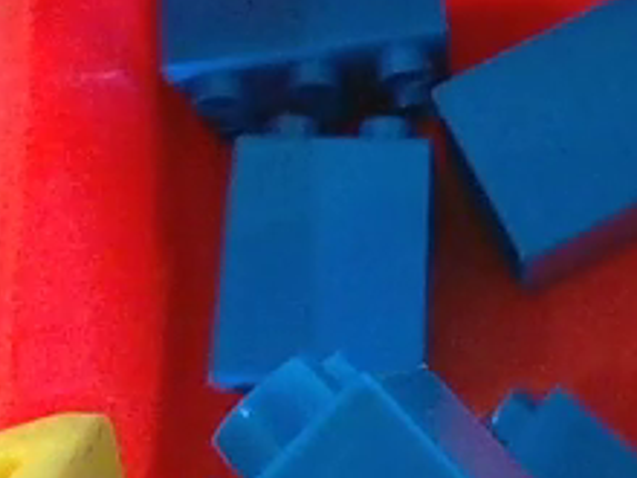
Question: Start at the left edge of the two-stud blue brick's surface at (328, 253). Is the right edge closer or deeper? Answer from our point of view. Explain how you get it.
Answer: Normal (right, down, forward): [-0.17, -0.26, -0.95]
Result: Closer.

